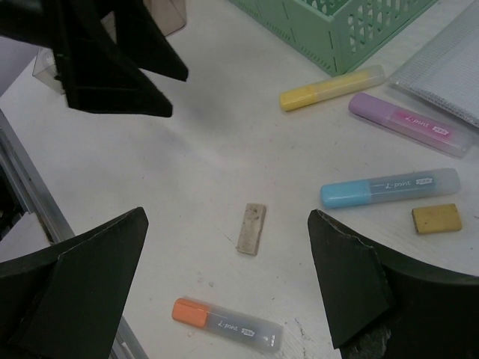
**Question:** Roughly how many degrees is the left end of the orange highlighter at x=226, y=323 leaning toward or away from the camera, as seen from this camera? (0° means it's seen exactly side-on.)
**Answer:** away from the camera by 19 degrees

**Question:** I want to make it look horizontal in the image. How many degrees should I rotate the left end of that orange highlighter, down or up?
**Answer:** turn it down by 18 degrees

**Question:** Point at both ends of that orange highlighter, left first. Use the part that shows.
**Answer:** x=173, y=306 and x=280, y=341

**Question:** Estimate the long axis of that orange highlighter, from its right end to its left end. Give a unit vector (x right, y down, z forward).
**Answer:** x=-0.92, y=-0.12, z=0.37

